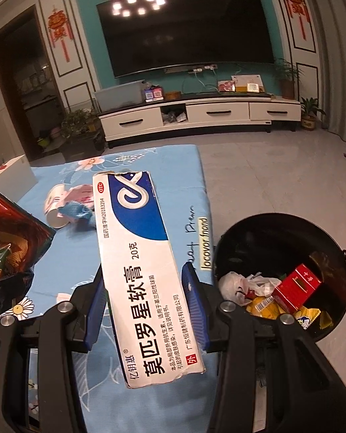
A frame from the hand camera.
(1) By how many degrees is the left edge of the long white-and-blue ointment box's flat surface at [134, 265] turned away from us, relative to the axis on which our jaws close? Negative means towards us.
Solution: -6
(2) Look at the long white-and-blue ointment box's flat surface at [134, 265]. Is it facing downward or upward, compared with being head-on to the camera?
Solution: Up
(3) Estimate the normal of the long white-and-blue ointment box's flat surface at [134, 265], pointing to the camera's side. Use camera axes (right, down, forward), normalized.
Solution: [0.20, -0.53, -0.82]
